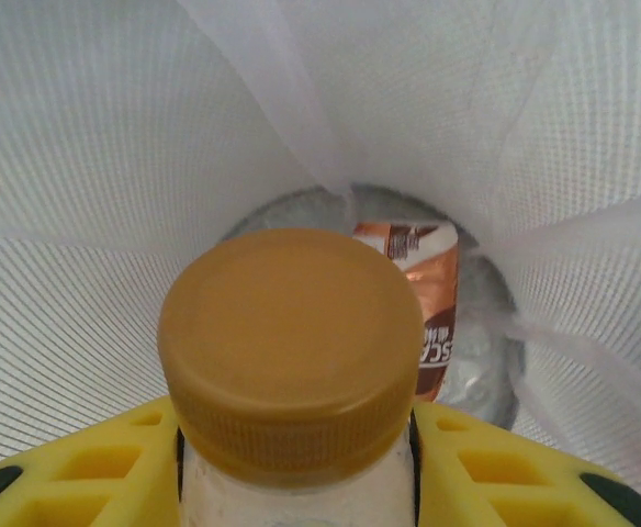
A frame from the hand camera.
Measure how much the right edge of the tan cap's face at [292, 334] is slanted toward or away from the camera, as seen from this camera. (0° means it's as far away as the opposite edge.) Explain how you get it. Normal (right, down, forward): x=0.05, y=-0.75, z=-0.66
Result: 0°
